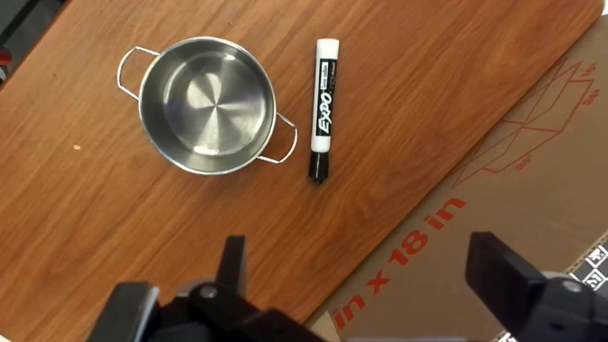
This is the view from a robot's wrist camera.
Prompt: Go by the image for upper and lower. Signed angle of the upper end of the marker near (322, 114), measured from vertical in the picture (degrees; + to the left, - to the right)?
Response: -4

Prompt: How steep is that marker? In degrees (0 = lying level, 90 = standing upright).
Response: 1°

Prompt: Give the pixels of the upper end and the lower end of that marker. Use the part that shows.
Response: (328, 38) and (317, 184)

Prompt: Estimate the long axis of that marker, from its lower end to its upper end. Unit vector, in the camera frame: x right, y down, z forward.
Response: (0.06, -0.98, -0.17)

